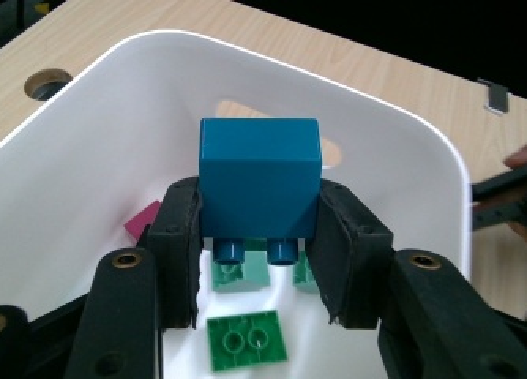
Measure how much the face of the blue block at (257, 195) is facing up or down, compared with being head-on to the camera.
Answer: down by 18 degrees
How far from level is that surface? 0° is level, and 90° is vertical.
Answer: 49 degrees
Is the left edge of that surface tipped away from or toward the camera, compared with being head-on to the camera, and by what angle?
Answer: toward by 4 degrees
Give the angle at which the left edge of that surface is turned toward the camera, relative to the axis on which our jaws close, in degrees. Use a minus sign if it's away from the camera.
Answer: -1
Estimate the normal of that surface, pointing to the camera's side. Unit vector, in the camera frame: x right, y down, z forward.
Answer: (0.09, 0.29, -0.95)
